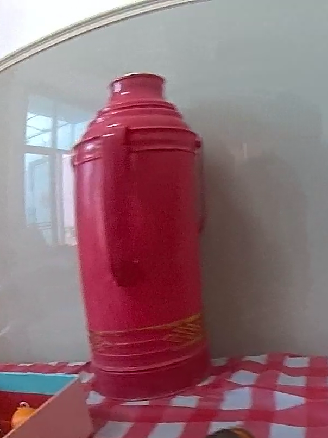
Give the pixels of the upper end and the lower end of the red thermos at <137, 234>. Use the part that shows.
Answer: <139, 73> and <155, 396>
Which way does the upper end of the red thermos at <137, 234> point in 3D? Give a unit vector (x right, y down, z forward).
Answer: [-0.07, -1.00, -0.01]
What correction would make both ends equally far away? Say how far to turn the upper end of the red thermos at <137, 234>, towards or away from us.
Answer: turn it 3 degrees away from us
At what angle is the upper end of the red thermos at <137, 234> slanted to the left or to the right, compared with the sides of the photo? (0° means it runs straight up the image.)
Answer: 3 degrees left
